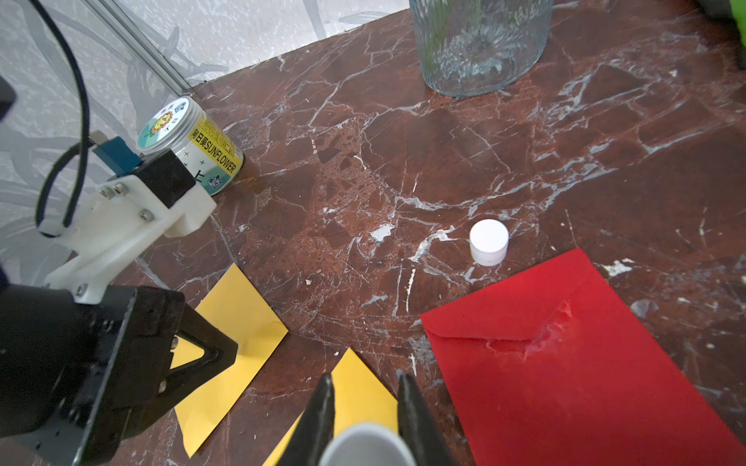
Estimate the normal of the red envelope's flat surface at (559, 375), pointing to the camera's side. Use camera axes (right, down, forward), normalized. x=-0.32, y=-0.47, z=-0.82
